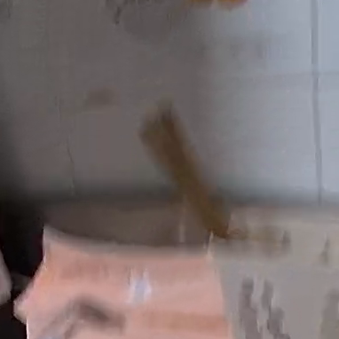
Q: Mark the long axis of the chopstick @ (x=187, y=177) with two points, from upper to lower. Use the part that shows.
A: (x=150, y=113) and (x=225, y=240)
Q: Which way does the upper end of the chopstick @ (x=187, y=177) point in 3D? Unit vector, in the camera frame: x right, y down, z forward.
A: (-0.51, -0.80, -0.30)
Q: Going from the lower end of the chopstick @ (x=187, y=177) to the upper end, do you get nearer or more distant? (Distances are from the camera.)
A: Nearer.
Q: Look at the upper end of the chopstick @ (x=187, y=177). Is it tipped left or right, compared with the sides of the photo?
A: Left.
